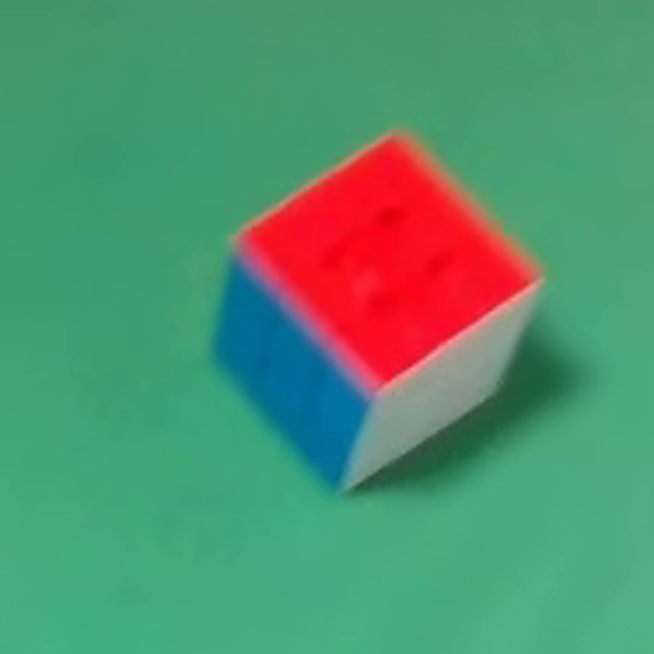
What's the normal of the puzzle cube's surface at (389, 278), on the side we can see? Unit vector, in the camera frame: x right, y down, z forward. [0.12, -0.53, -0.84]
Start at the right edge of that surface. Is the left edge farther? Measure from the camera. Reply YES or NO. NO
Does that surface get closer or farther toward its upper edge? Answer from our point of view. Farther.
